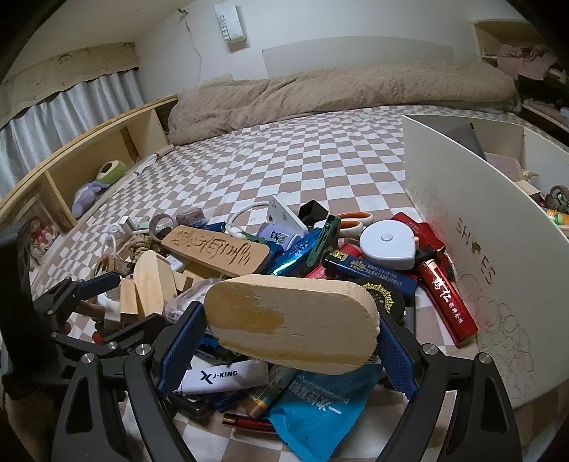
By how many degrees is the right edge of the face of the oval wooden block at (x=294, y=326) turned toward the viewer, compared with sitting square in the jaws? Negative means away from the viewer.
18

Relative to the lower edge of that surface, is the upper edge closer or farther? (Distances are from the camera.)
Closer.

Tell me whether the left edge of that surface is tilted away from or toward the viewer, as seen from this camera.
Away.

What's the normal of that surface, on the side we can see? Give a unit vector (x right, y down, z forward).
(-0.32, 0.15, -0.93)

